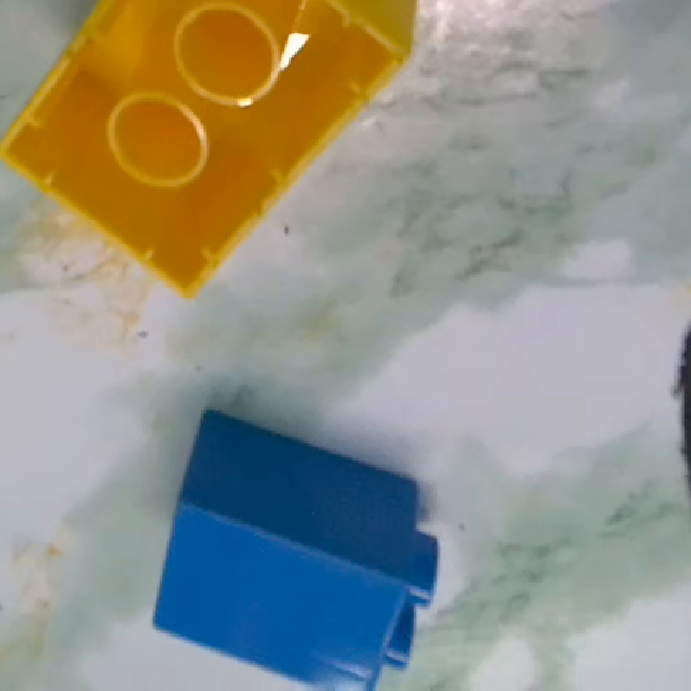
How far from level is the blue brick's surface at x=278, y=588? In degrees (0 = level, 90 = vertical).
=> 2 degrees
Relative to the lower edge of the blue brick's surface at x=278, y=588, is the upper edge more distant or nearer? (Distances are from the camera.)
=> nearer
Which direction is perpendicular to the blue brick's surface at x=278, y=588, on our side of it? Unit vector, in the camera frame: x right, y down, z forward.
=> x=-0.13, y=0.71, z=-0.69
